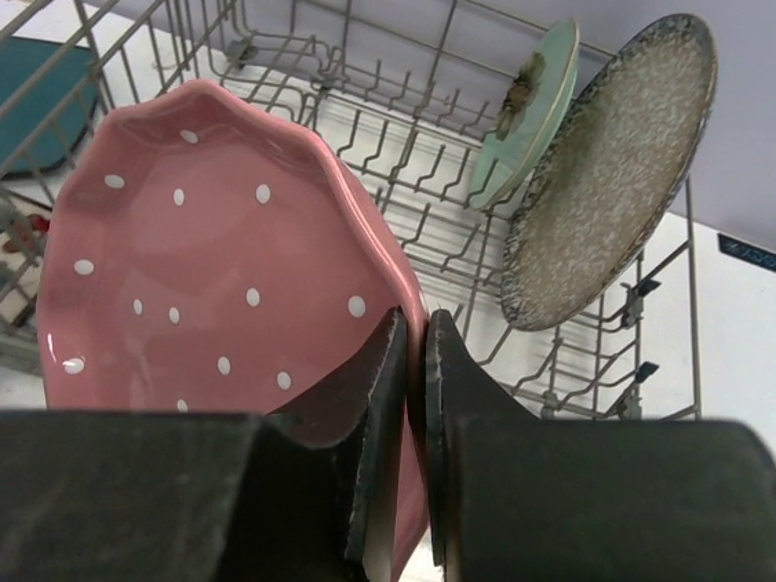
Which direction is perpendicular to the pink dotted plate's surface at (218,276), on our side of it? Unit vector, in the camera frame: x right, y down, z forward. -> x=-0.54, y=0.05, z=-0.84
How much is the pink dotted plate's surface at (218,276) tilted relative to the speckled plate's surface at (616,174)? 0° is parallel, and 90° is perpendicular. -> 54°
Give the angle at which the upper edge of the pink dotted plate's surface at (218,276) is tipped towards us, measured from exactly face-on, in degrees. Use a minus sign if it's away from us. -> 2
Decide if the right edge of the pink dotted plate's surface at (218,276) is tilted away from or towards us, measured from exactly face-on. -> towards us
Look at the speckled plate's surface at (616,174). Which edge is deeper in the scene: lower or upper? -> the upper edge
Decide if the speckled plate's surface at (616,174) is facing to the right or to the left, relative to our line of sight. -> to the left
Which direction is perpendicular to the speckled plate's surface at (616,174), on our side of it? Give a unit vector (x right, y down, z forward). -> x=-0.91, y=-0.40, z=-0.14
